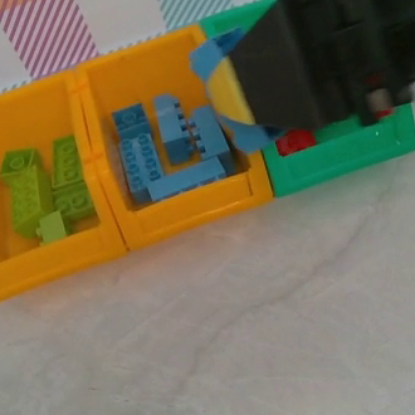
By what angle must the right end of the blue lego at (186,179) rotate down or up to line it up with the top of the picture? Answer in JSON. {"turn": "down", "degrees": 20}
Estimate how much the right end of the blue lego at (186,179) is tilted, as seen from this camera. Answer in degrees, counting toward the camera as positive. -2
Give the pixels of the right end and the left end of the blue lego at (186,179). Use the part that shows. (223,165) and (148,193)
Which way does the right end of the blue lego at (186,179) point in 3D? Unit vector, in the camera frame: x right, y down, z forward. (0.94, -0.35, 0.06)
